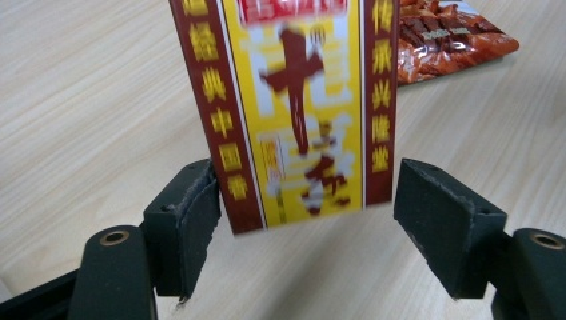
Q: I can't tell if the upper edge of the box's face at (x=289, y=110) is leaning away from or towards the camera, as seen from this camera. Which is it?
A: towards
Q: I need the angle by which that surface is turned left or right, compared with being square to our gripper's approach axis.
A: 5 degrees right
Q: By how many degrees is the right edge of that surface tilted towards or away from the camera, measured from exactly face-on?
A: 6 degrees away
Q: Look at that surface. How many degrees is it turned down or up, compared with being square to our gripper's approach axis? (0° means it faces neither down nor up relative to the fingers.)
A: 4 degrees down
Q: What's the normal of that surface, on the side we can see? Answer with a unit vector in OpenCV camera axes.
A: x=0.08, y=0.36, z=-0.93
